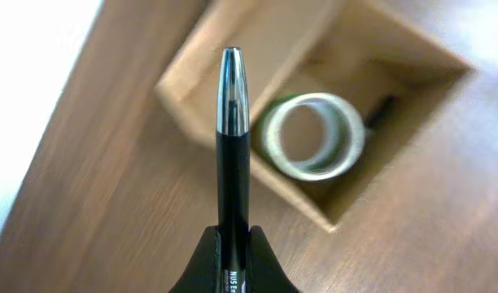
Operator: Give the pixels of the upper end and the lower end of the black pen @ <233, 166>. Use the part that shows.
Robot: <232, 47> and <233, 292>
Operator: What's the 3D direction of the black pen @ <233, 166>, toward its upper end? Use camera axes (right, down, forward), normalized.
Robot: [0.01, -0.95, -0.30]
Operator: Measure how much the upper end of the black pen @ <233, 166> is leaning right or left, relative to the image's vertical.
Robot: 0 degrees
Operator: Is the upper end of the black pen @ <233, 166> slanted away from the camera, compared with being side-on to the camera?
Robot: No
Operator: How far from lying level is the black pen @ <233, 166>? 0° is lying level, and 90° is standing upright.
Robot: 14 degrees
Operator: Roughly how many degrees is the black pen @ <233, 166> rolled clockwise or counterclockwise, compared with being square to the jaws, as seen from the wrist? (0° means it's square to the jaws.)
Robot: 0 degrees
